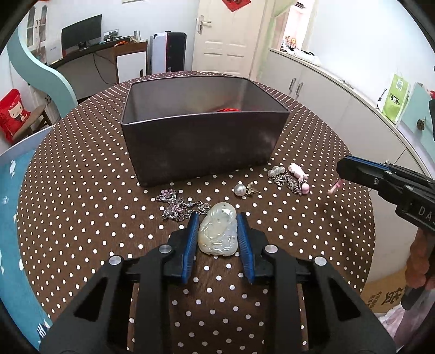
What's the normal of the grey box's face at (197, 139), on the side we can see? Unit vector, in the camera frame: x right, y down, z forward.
[0.34, 0.76, -0.56]
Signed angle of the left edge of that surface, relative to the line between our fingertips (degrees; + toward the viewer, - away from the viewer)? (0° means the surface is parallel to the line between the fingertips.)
19
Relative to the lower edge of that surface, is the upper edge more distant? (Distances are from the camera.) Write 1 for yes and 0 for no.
0
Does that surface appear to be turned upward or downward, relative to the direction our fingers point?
Downward.
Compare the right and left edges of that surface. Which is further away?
The right edge.
